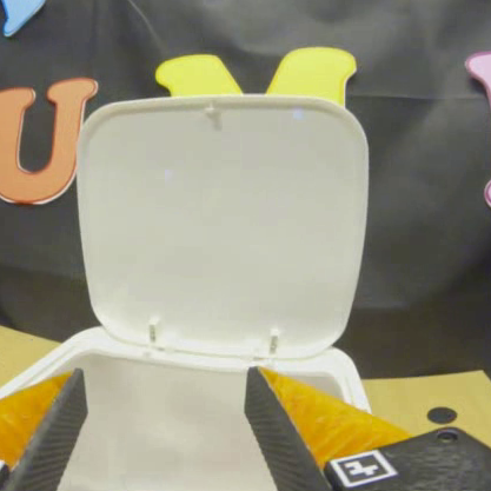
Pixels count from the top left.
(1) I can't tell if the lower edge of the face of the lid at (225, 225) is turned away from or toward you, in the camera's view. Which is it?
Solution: Away
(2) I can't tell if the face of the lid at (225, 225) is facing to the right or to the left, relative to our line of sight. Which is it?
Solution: Left
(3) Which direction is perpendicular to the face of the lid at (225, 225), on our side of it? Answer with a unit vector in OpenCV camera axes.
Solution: [-0.11, 0.31, -0.94]
